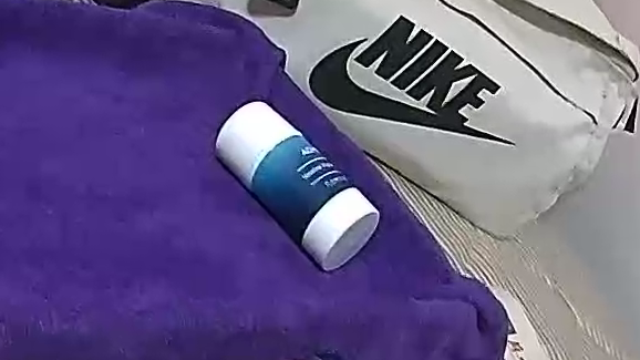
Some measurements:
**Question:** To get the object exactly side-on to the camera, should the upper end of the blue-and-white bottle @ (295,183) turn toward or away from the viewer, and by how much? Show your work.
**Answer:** Ends: upper (227,117); lower (359,253)
Axis, lower to upper (right, down, forward): (-0.67, -0.65, 0.36)
Result: turn it 23 deg toward the viewer

